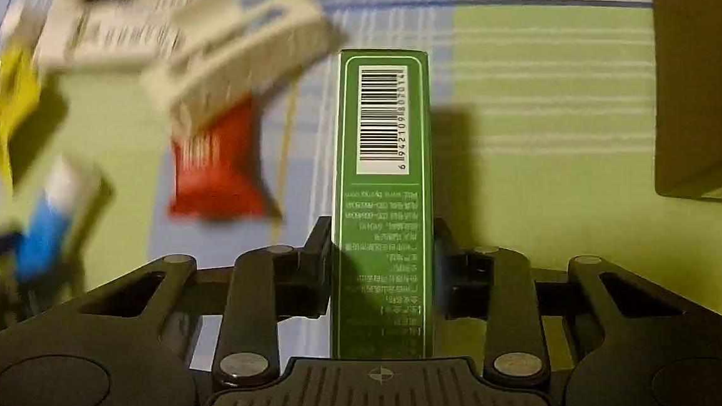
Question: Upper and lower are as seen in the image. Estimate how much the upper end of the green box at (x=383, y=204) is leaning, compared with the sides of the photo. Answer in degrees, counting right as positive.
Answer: 0

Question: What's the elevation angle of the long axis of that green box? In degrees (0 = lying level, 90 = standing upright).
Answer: 2 deg.

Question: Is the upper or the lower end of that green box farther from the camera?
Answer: The upper end.

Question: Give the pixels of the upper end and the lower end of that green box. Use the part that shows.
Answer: (x=384, y=49) and (x=383, y=359)

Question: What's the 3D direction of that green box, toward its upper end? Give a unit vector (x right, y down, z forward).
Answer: x=0.02, y=-0.99, z=0.17

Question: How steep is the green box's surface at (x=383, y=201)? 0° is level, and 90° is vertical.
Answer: 10 deg.

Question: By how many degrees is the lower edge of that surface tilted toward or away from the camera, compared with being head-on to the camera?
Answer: Toward the camera by 10 deg.

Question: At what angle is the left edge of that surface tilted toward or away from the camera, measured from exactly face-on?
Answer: 0 deg.

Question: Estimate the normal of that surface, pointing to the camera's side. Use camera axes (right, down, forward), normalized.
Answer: x=-0.04, y=-0.17, z=-0.98

